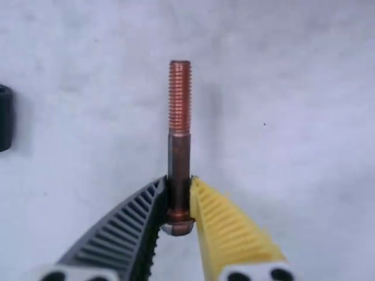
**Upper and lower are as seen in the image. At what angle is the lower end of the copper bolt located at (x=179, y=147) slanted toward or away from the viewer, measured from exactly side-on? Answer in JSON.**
{"direction": "away", "degrees": 15}

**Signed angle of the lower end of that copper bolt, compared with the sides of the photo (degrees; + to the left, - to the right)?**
0

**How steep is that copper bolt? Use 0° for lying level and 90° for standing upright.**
10 deg

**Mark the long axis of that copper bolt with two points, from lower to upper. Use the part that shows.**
(x=179, y=235) and (x=180, y=61)

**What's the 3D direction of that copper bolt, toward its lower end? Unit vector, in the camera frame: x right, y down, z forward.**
[-0.01, 0.98, 0.21]

